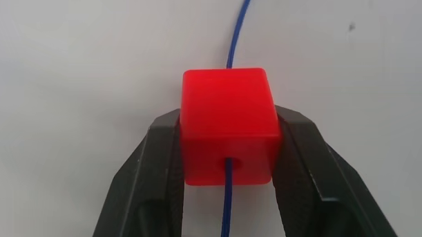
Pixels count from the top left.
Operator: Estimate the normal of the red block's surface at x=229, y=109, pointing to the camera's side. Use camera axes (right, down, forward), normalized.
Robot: x=-0.05, y=-0.60, z=-0.79
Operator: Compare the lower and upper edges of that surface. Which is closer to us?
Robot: Lower
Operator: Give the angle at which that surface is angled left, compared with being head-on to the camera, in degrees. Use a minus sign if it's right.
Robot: 0
